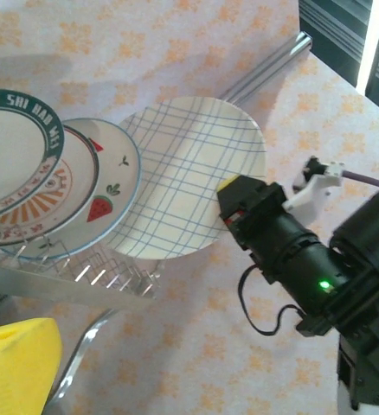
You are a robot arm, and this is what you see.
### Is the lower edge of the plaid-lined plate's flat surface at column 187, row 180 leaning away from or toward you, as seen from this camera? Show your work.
Normal (right, down, forward): [-0.31, -0.44, -0.85]
Result: Toward me

